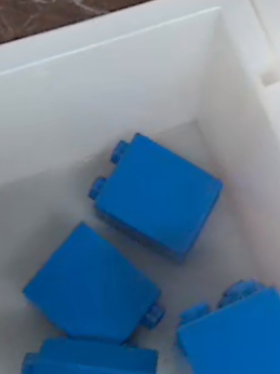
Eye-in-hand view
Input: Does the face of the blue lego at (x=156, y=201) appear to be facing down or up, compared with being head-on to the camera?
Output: Up
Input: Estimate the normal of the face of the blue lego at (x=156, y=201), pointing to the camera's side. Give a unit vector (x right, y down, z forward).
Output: (0.04, -0.33, -0.94)
